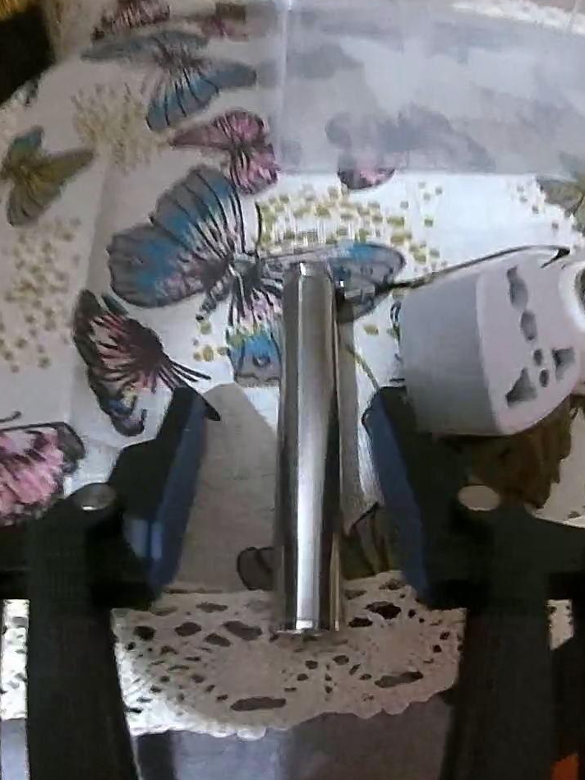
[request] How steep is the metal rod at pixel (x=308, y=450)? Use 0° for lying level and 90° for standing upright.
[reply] 1°
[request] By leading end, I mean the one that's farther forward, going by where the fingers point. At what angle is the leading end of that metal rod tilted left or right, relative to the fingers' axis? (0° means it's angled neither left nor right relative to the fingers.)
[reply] 2° right
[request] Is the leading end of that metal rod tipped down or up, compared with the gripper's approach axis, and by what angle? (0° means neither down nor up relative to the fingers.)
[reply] 33° up
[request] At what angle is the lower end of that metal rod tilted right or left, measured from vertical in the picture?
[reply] 0°
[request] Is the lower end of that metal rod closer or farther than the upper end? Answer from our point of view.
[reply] closer
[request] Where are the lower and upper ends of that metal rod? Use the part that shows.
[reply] (x=306, y=634) and (x=308, y=263)
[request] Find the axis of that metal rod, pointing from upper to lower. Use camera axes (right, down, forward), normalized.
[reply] x=-0.02, y=0.87, z=-0.48
